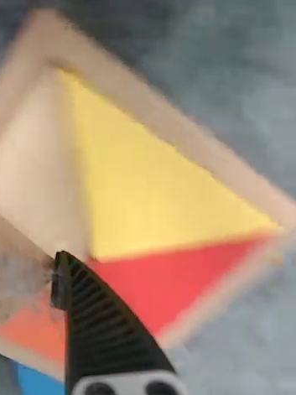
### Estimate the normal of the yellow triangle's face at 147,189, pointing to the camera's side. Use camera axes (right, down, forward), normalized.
[0.34, 0.47, -0.81]

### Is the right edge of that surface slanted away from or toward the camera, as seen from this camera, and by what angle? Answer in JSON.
{"direction": "away", "degrees": 22}

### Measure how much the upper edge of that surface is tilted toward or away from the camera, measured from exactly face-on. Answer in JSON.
{"direction": "toward", "degrees": 29}

